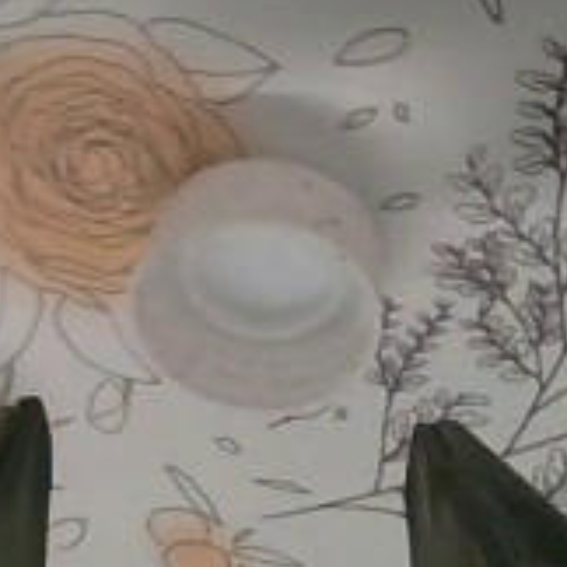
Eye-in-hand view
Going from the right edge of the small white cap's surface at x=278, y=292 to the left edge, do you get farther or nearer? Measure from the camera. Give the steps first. Normal (right, down, forward): (-0.17, 0.23, -0.96)
Result: Farther
